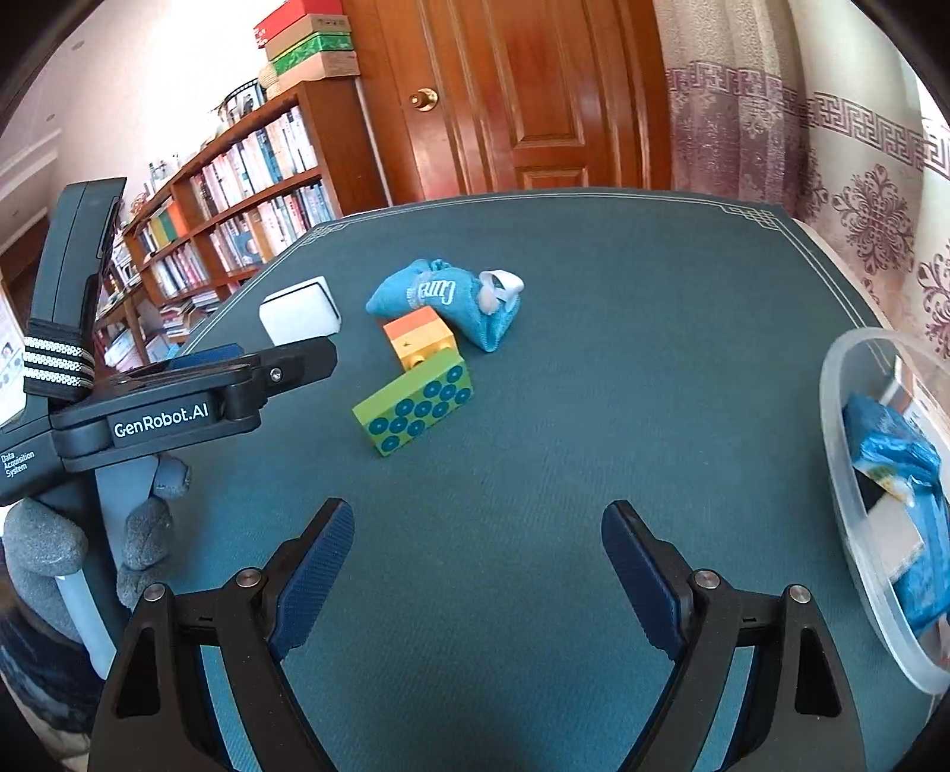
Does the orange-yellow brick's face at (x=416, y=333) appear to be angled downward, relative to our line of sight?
No.
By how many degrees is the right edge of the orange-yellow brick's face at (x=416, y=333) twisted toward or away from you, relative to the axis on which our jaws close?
Toward by 11°.
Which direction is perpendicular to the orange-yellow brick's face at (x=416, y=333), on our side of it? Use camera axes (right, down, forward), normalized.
(-0.19, -0.67, -0.72)
